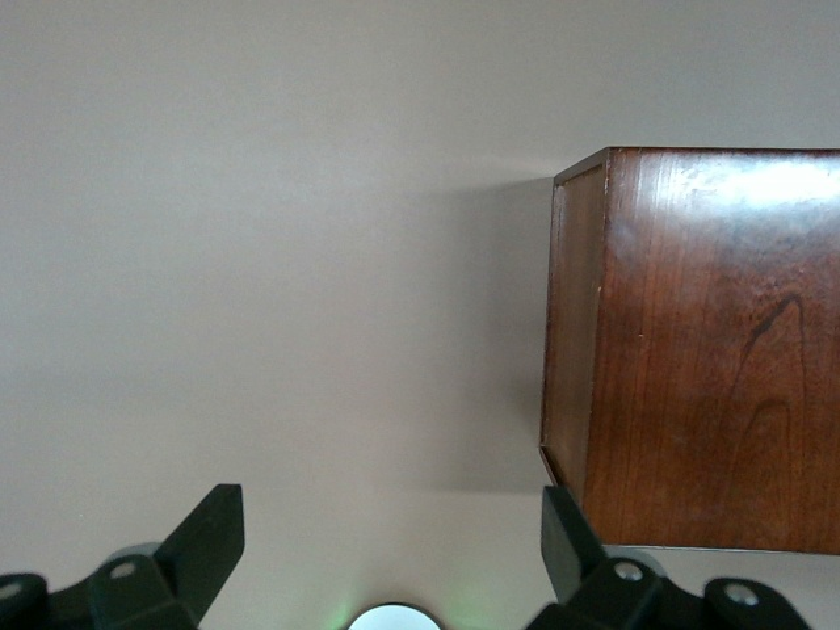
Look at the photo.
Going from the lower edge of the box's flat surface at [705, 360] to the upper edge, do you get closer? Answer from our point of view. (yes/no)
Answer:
yes
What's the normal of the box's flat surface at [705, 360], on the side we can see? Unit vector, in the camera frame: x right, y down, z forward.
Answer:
[-0.06, 0.15, -0.99]
